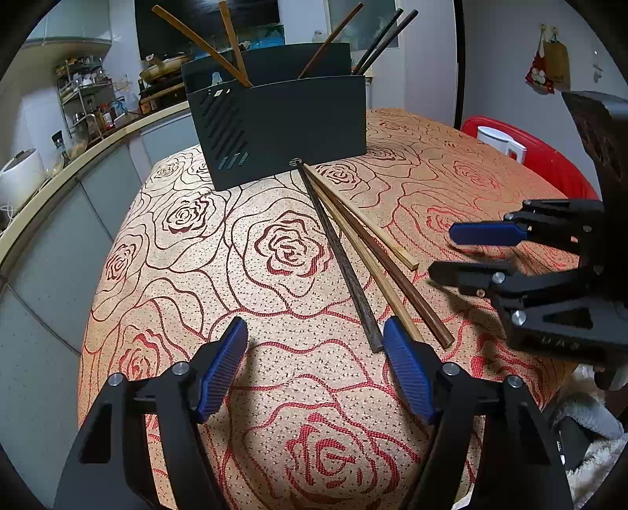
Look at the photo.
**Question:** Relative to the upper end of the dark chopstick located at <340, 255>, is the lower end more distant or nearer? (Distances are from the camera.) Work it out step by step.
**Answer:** Ends: lower <381, 351>; upper <297, 161>
Axis, upper to lower (right, down, forward): x=0.23, y=0.67, z=-0.70
Result: nearer

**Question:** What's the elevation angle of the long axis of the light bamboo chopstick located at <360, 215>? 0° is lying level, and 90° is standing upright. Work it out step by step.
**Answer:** Ends: left <302, 165>; right <416, 268>
Axis, right to left (right, down, forward): x=-0.41, y=-0.60, z=0.69
Up: x=-0.09, y=-0.71, z=-0.70
Result: 1 degree

